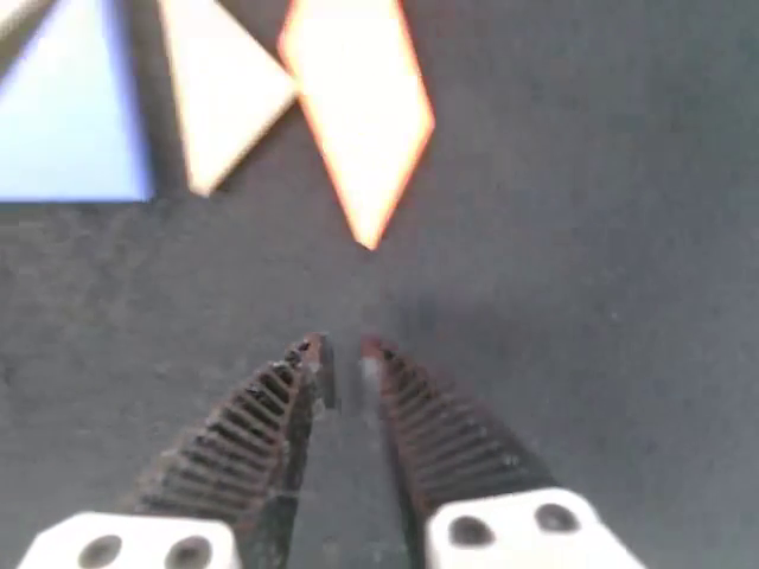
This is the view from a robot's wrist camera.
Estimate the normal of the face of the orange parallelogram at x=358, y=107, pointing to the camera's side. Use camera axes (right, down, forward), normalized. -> x=0.12, y=0.34, z=-0.93
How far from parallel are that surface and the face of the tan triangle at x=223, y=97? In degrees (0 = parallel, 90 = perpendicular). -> 2°
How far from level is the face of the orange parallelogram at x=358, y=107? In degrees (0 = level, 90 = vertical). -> 3°
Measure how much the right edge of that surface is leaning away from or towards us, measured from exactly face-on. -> Away by 5°
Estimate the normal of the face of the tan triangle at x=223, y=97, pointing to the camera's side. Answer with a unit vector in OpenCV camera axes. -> x=0.09, y=0.33, z=-0.94
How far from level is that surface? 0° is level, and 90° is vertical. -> 5°
